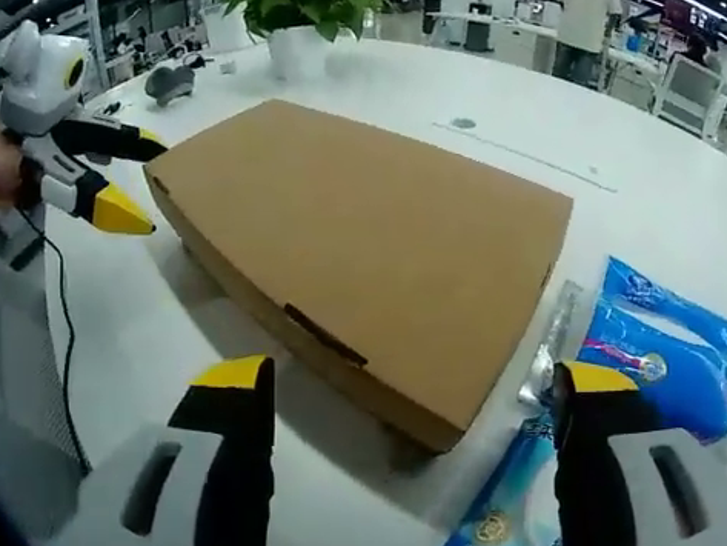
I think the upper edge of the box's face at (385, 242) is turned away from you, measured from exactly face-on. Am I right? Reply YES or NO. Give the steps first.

Normal (right, down, forward): (-0.09, -0.63, -0.77)
Result: YES

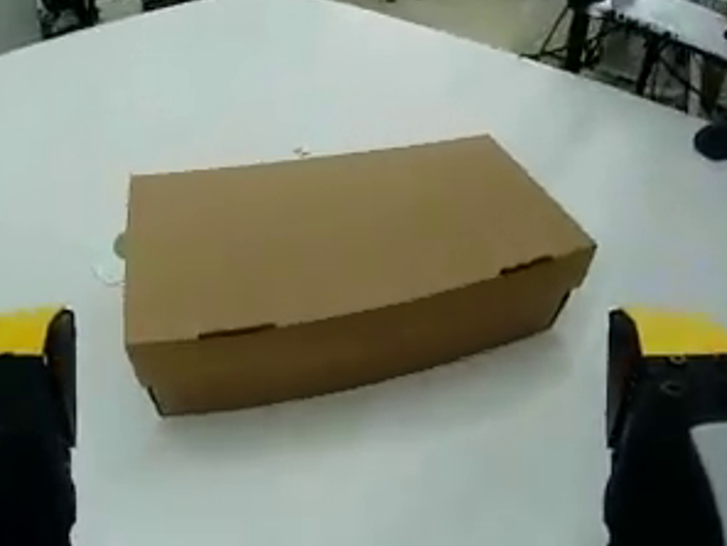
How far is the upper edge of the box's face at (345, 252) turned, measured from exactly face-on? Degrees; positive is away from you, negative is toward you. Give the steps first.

Normal (right, down, forward): (0.07, -0.69, -0.72)
Result: 46

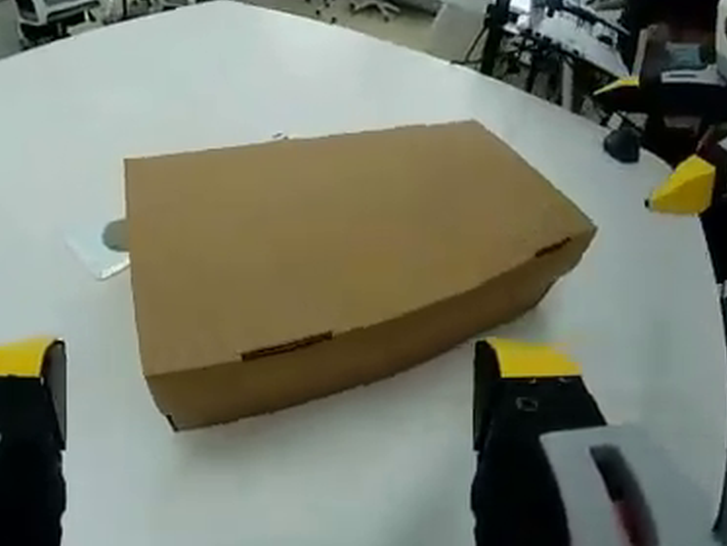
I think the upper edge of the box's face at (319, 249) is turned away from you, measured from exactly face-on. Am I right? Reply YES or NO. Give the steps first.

Normal (right, down, forward): (0.21, -0.64, -0.74)
Result: YES

